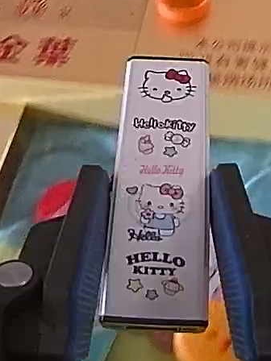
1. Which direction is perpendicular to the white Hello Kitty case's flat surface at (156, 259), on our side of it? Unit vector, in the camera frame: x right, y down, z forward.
(-0.02, -0.29, -0.96)
